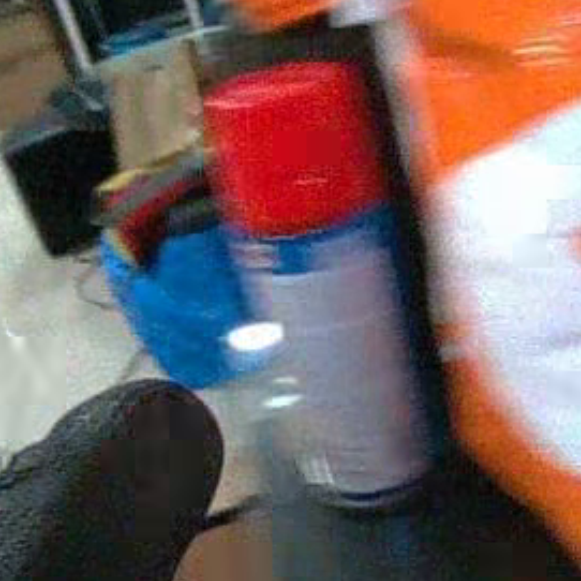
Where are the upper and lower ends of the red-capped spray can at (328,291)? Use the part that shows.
(277,66) and (377,506)
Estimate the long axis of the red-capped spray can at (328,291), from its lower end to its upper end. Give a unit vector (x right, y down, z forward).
x=-0.21, y=-0.84, z=-0.50
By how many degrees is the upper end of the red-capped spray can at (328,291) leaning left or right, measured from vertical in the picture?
Left by 13 degrees.
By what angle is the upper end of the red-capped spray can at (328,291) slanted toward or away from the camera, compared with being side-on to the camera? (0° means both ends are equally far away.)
Toward by 33 degrees.
